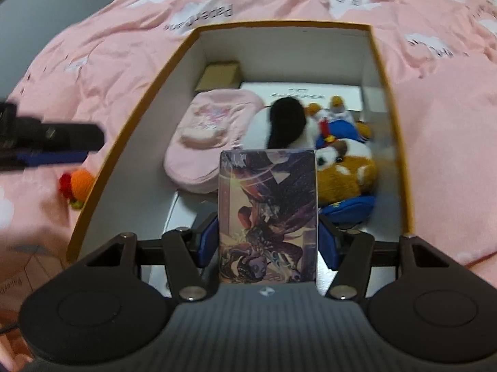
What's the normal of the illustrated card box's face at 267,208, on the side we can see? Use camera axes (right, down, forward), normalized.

(-0.14, -0.22, -0.97)

